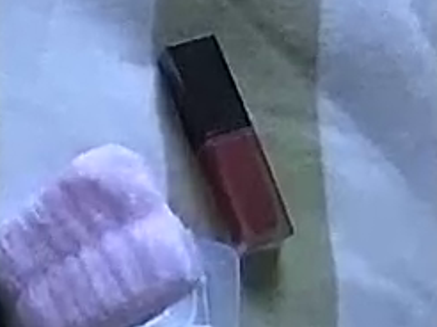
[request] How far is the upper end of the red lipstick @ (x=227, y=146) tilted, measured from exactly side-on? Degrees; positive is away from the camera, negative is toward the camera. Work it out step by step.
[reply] Ends: upper (x=187, y=41); lower (x=263, y=252)
Axis, lower to upper (right, down, forward): x=-0.33, y=-0.93, z=0.16
Result: 10
